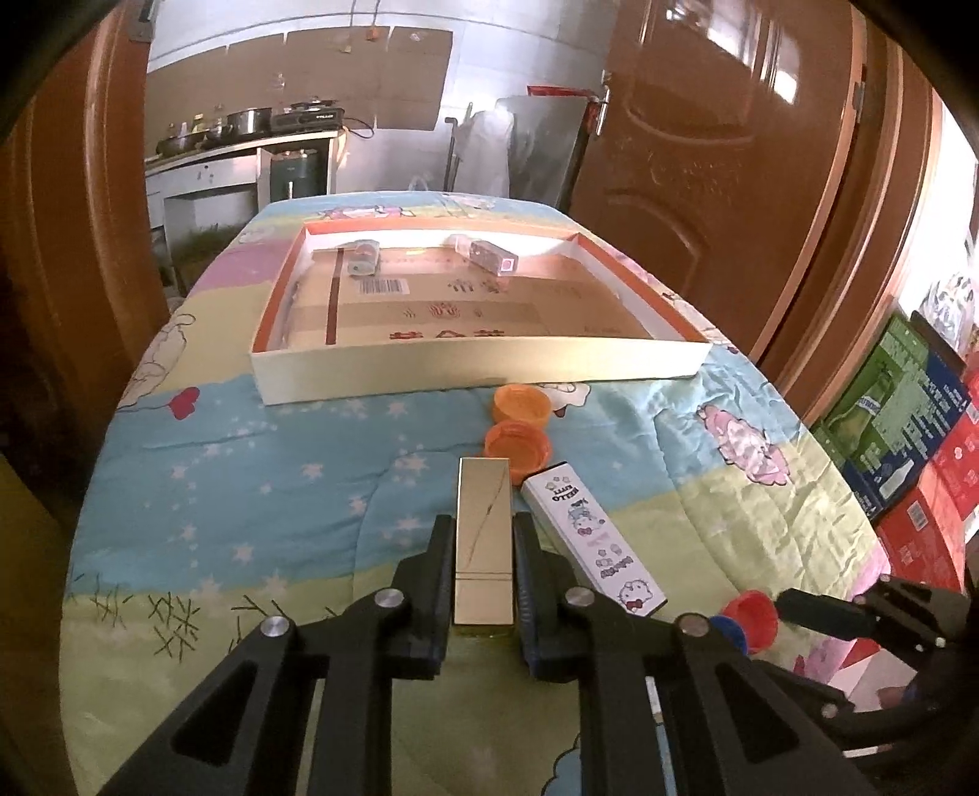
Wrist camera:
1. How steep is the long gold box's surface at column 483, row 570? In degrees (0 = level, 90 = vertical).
12 deg
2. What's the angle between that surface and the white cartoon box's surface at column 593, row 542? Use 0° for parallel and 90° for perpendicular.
11 deg
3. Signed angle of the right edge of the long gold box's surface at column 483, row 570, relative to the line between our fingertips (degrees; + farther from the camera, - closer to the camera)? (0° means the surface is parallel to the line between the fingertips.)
-1
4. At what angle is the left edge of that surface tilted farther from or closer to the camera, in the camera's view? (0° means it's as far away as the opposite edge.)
Farther by 1 deg
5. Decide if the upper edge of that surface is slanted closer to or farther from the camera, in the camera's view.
Farther
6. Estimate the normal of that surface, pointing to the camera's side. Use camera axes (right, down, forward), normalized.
x=0.00, y=-0.66, z=-0.75
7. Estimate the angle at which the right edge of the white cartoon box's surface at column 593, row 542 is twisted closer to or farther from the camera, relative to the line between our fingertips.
Farther by 7 deg
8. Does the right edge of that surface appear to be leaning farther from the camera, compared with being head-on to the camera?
Yes
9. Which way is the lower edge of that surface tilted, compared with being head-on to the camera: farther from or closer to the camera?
Closer
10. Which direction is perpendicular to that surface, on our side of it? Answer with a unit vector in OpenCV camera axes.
x=0.14, y=-0.74, z=-0.66
